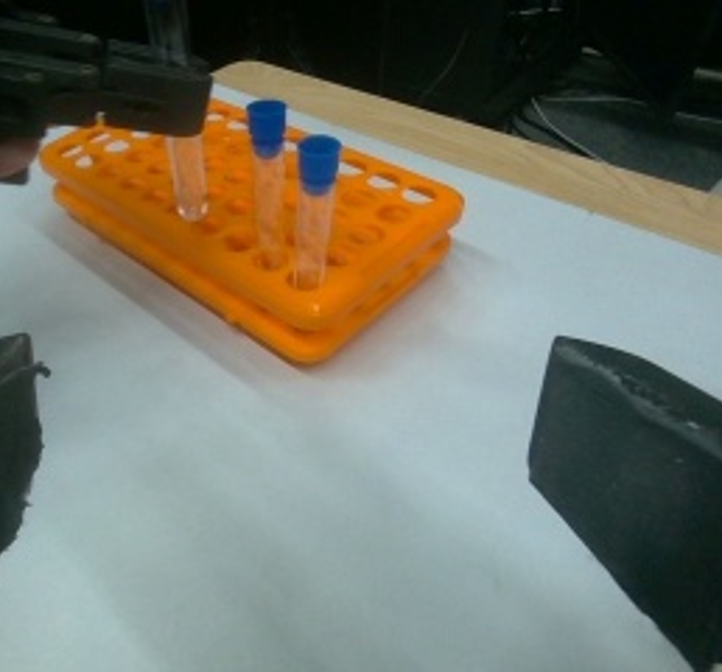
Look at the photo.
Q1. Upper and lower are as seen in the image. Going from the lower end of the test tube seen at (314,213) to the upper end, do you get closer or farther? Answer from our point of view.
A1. Closer.

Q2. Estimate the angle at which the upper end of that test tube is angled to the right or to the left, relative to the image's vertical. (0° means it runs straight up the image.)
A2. Right by 5 deg.

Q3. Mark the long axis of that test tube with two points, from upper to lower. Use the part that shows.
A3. (321,135) and (306,288)

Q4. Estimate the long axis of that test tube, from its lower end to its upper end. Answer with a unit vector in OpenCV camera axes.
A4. (0.13, -0.64, -0.75)

